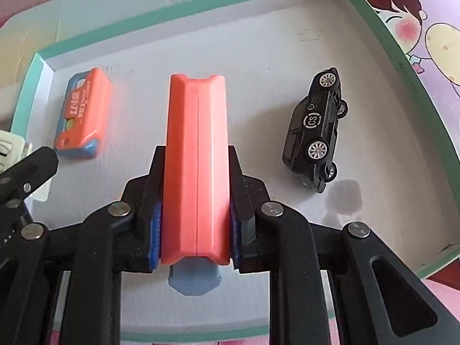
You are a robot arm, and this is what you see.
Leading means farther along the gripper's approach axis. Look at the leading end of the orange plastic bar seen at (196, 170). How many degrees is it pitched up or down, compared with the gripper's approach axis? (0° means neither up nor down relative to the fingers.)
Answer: Up by 41 degrees.
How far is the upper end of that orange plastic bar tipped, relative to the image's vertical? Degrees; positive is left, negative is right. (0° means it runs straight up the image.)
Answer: -1
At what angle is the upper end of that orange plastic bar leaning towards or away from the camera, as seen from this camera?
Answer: Away by 18 degrees.
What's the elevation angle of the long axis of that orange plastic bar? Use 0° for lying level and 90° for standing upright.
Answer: 3 degrees.
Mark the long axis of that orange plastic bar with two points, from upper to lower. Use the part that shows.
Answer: (197, 74) and (195, 265)
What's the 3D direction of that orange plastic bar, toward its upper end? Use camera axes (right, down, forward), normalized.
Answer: [-0.04, -0.96, 0.26]
